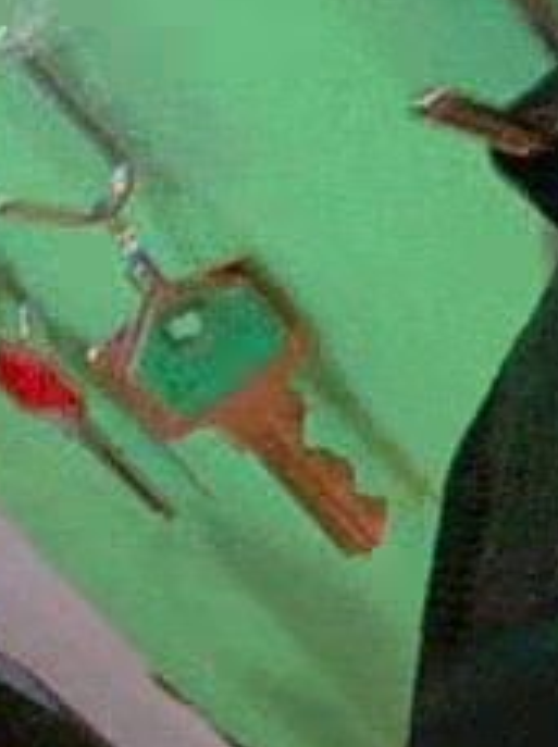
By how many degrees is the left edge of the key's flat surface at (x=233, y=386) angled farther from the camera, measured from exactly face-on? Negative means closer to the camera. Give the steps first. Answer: Normal (right, down, forward): x=0.09, y=0.51, z=-0.86
Result: -4
